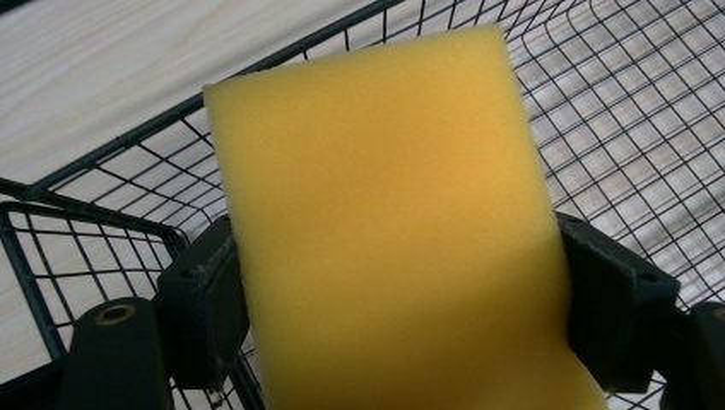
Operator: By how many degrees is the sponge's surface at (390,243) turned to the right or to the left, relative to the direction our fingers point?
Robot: 4° to the right
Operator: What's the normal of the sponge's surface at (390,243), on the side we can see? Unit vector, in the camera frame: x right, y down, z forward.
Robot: (0.06, -0.04, -1.00)
